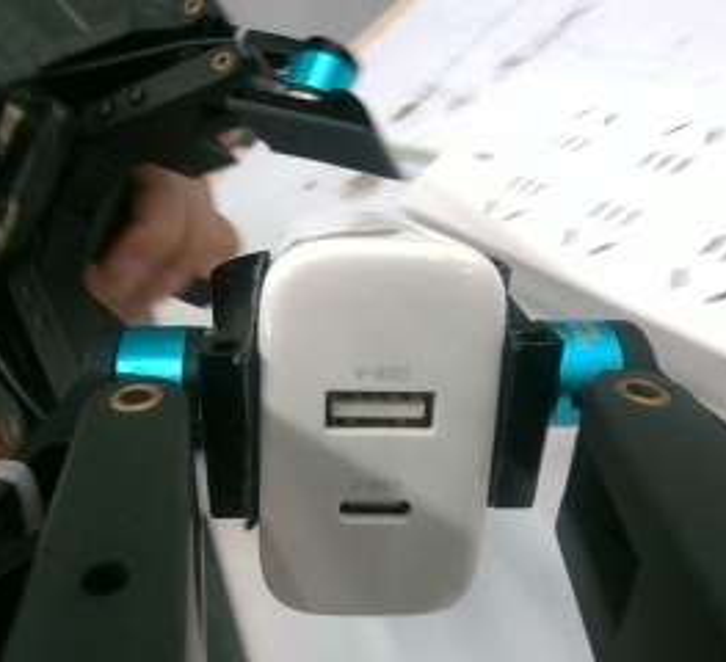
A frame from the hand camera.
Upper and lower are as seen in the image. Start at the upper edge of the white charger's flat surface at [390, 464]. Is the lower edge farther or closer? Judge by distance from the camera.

Farther.

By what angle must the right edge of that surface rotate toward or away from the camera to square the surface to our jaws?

Turn it 2 degrees away from the camera.

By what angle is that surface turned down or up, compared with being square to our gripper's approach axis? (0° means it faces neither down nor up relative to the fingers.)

5 degrees up.

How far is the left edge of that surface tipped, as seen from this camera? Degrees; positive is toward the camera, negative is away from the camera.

6

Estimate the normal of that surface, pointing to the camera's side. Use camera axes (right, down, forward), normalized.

(0.06, 0.23, -0.97)

